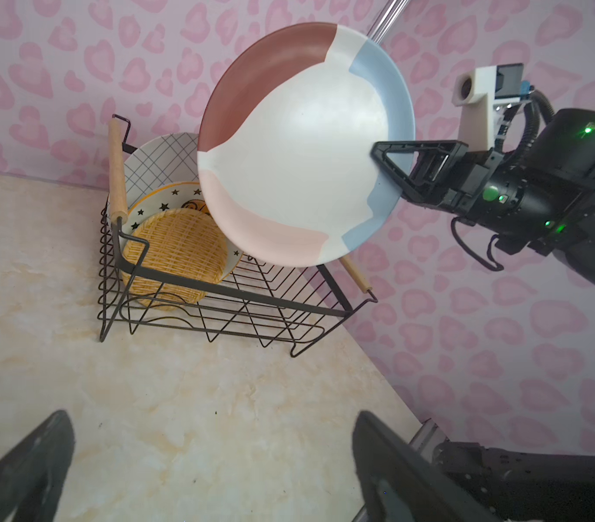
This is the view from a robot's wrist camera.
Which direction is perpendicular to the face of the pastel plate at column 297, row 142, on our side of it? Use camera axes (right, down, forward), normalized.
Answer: [0.23, 0.33, -0.92]
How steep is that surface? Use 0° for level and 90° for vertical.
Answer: 75 degrees
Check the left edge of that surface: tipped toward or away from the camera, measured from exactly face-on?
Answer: Toward the camera
